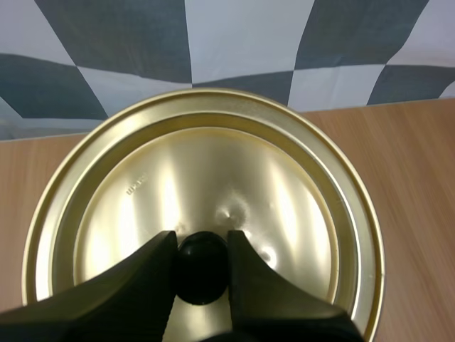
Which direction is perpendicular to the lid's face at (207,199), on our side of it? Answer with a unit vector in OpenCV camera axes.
(0.01, -0.17, -0.98)
